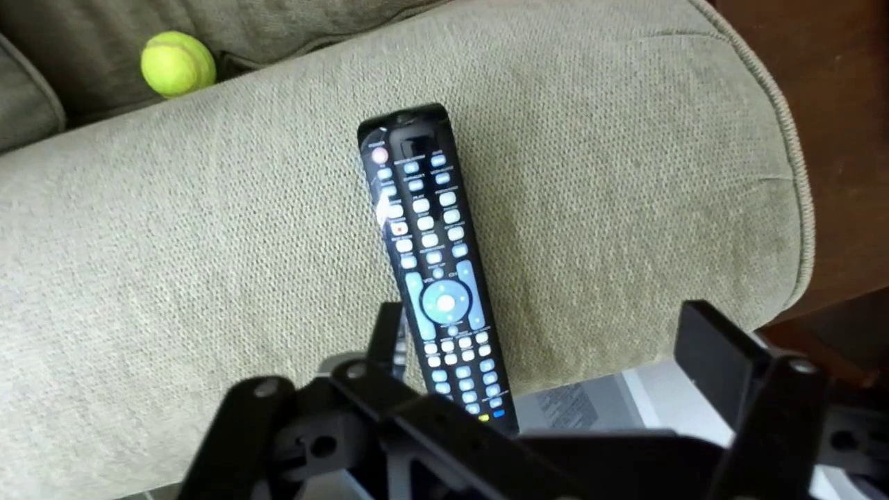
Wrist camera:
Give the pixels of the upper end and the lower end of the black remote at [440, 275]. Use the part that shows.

[393, 112] and [489, 442]

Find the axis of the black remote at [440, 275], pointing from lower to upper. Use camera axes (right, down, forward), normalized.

[-0.26, -0.92, -0.31]

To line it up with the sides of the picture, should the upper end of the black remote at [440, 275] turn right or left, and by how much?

turn it 16° right

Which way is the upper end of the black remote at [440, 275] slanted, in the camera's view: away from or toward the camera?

toward the camera

